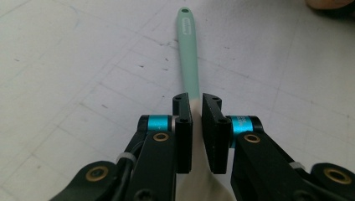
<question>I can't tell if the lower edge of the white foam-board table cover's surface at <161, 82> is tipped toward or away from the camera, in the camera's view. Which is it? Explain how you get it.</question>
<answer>Normal (right, down, forward): [0.02, -0.51, -0.86]
Result: Toward</answer>
